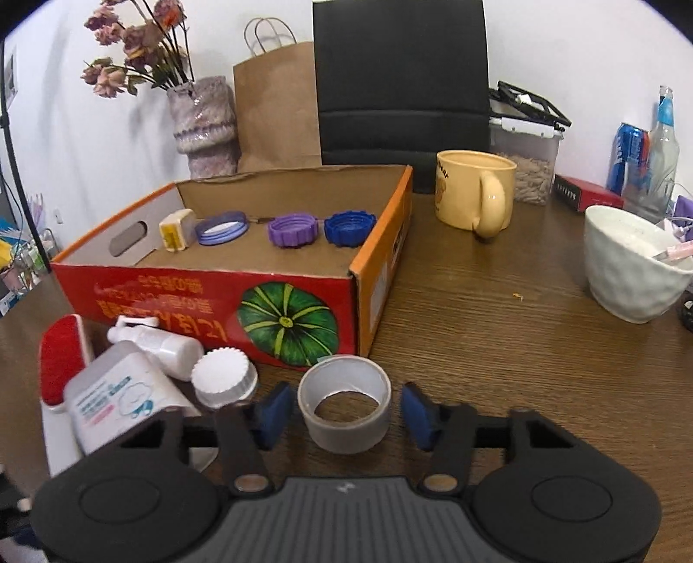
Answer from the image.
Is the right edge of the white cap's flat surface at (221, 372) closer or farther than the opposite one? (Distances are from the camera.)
closer

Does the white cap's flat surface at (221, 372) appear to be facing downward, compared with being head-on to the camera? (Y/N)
N

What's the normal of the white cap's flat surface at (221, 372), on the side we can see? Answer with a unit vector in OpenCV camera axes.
x=-0.09, y=-0.79, z=-0.60

